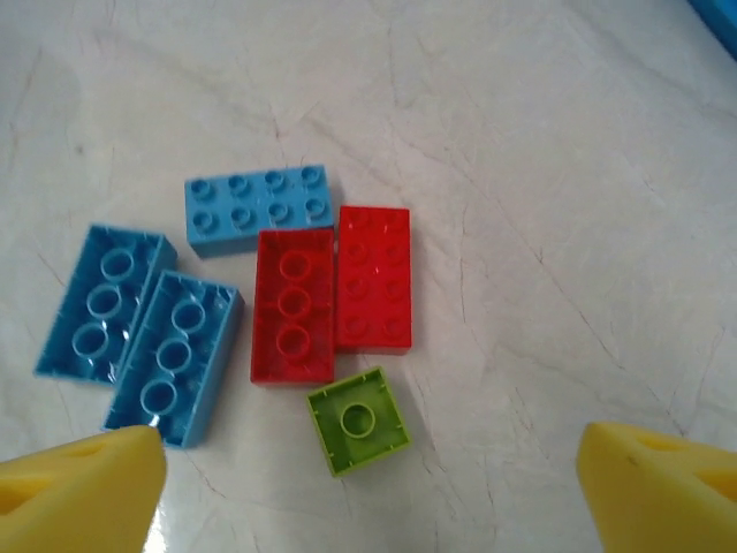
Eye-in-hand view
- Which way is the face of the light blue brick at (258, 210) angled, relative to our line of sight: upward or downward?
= up
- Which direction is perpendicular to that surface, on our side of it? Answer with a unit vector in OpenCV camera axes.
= (0.07, -0.33, -0.94)
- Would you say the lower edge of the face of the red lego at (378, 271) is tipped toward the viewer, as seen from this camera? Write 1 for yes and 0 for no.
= 1
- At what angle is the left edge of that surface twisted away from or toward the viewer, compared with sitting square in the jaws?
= 8 deg toward
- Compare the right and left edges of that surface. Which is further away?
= right
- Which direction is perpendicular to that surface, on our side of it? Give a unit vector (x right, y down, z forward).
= (0.14, -0.35, -0.93)
